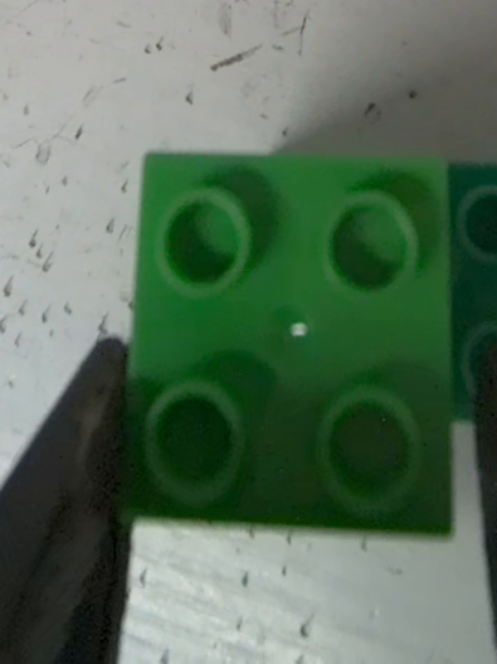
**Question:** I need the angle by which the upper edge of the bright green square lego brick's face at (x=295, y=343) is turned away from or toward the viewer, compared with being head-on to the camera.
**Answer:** Toward by 8 degrees

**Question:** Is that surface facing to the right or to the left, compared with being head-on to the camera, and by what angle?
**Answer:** Left by 4 degrees

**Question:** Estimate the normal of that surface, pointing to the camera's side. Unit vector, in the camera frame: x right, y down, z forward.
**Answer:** (-0.11, 0.12, -0.99)

